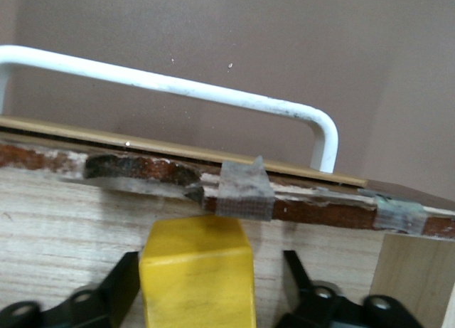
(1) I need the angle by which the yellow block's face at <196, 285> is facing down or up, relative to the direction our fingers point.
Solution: down by 1 degree
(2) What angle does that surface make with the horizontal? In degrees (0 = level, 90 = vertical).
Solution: 5 degrees
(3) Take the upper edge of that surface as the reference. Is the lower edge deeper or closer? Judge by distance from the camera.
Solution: deeper
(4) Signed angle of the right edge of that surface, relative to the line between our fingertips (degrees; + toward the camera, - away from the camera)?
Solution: -8
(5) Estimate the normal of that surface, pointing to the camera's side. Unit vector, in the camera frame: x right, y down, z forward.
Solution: x=0.14, y=0.14, z=-0.98
